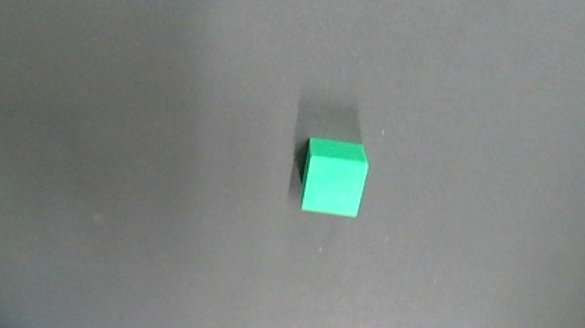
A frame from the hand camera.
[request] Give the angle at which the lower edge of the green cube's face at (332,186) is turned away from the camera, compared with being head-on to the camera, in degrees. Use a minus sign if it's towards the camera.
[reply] 17
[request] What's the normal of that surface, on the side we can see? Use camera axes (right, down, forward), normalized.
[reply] x=-0.06, y=0.26, z=-0.97
